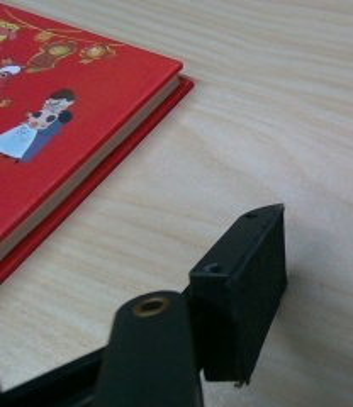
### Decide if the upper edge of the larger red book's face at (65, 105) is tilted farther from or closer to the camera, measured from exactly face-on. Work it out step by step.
Normal (right, down, forward): x=-0.37, y=-0.51, z=-0.78
Result: Farther

